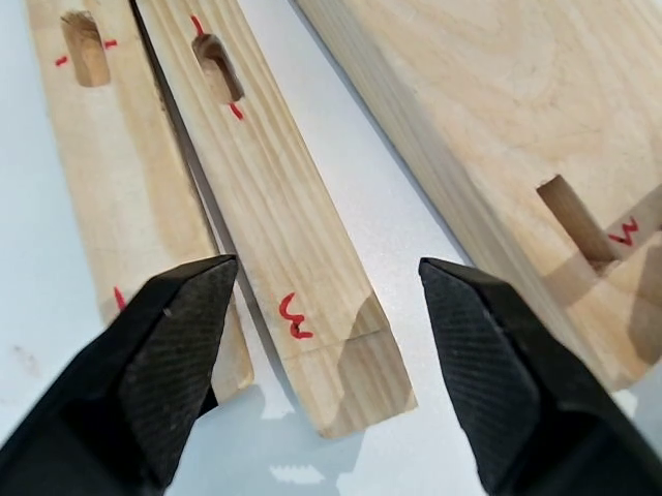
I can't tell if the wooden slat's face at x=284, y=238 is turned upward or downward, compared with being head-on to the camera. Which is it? up
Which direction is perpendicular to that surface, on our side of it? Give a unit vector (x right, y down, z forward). [0.11, -0.23, -0.97]
